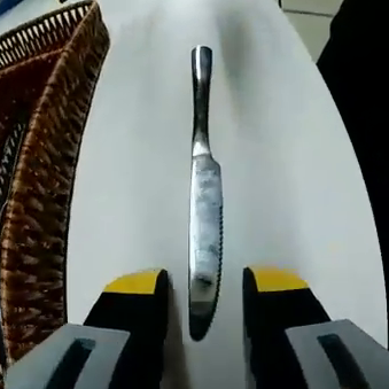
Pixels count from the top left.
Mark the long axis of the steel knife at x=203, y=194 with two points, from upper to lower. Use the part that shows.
x=200, y=46 and x=205, y=341
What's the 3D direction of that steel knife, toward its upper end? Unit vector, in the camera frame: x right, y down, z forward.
x=0.00, y=-0.93, z=0.37
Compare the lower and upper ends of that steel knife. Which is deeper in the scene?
The upper end.
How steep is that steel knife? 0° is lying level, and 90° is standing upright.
1°.
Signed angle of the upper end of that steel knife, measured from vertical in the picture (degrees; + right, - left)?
-1
